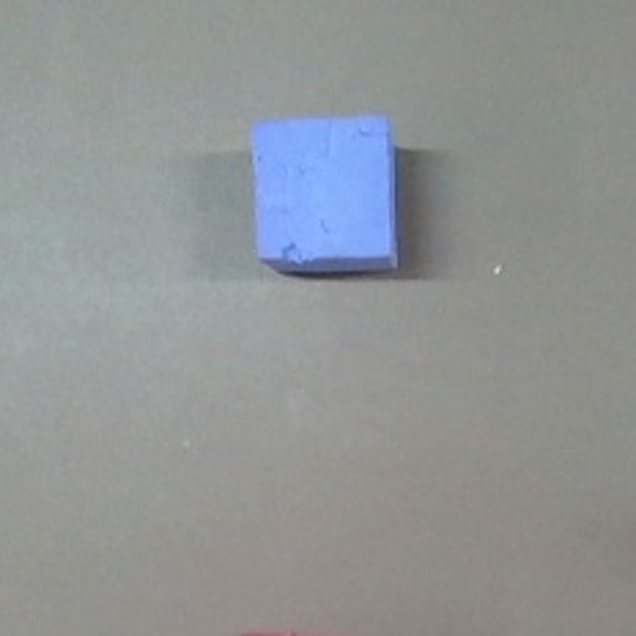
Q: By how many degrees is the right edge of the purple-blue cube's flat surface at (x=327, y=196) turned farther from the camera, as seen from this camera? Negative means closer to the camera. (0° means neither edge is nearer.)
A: -5
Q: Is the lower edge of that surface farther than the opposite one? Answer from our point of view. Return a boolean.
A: false
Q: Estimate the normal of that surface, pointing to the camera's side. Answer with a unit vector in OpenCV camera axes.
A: [-0.10, -0.11, -0.99]
